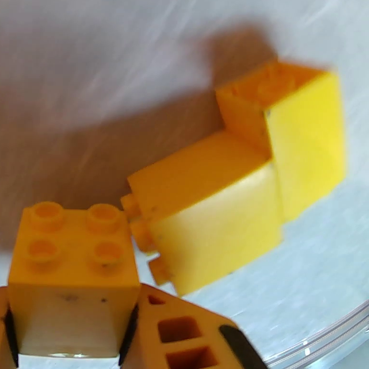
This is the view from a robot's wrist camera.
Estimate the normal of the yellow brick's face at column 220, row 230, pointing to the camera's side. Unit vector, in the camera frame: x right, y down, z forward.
(0.31, 0.38, -0.87)

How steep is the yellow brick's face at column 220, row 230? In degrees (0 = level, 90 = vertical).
3°.

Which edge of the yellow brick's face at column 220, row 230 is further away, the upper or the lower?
The lower edge.

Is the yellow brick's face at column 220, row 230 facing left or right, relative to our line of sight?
Right.

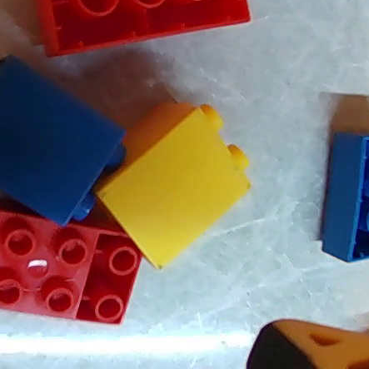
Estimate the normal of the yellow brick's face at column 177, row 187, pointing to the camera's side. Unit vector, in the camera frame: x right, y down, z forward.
(0.40, 0.20, -0.90)

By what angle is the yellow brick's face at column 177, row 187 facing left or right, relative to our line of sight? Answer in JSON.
{"direction": "right", "degrees": 23}

